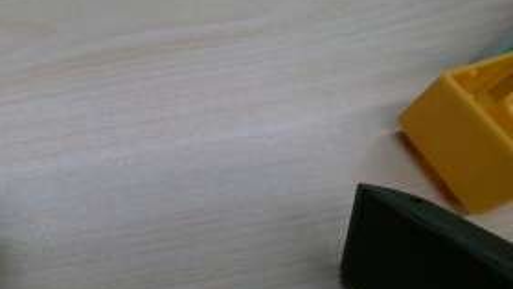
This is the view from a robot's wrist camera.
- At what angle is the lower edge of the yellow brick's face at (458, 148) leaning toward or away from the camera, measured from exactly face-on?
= away from the camera by 16°
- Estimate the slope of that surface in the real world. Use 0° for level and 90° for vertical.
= 85°
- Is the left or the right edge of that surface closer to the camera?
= the right edge
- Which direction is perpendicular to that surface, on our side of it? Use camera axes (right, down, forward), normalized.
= [-0.83, 0.22, -0.51]
